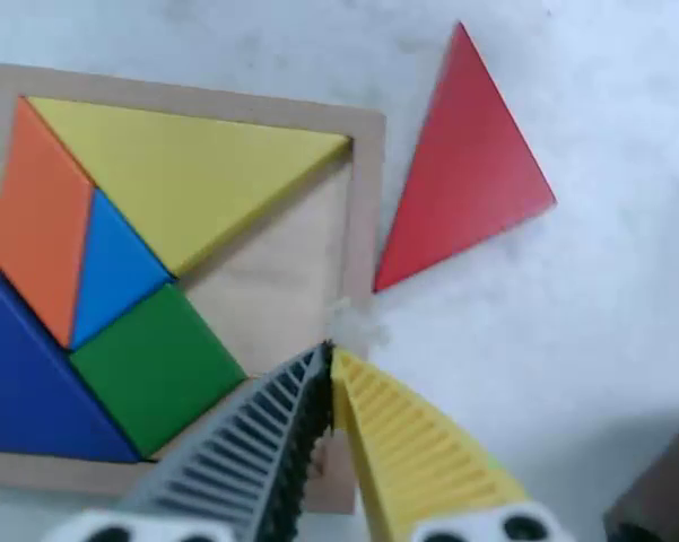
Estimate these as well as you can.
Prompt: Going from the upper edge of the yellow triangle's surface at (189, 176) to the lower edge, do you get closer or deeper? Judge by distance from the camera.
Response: closer

